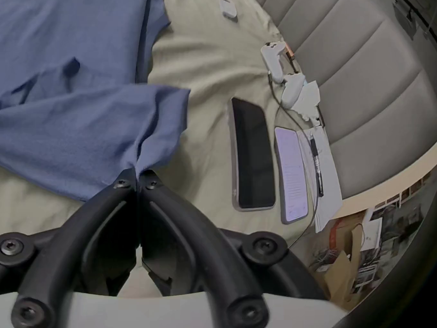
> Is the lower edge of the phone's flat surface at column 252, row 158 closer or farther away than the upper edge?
Closer.
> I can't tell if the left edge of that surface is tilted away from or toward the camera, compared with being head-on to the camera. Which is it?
Toward the camera.
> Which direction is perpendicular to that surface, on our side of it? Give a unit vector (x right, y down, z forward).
[0.61, -0.22, -0.77]
